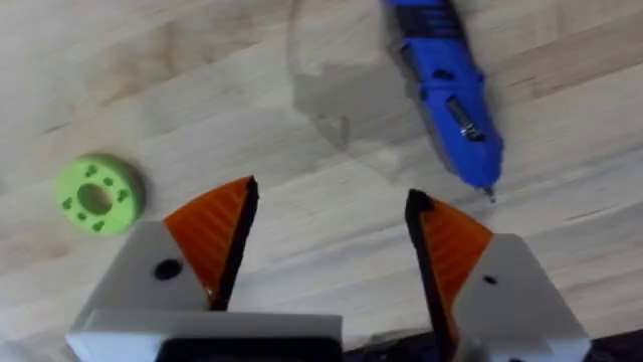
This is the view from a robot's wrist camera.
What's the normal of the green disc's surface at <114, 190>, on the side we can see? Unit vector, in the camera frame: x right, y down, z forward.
x=-0.06, y=0.38, z=-0.92
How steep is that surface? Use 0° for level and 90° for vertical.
1 deg
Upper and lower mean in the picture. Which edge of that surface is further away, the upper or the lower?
lower
